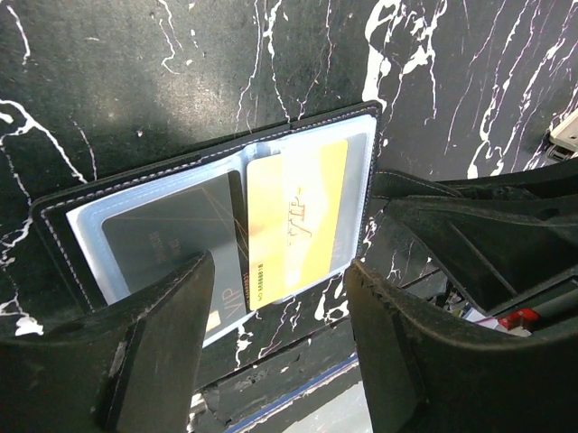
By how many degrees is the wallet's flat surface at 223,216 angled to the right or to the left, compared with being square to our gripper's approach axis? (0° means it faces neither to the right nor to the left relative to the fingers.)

To the right by 34 degrees.

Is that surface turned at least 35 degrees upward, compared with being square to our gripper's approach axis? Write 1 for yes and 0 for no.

0

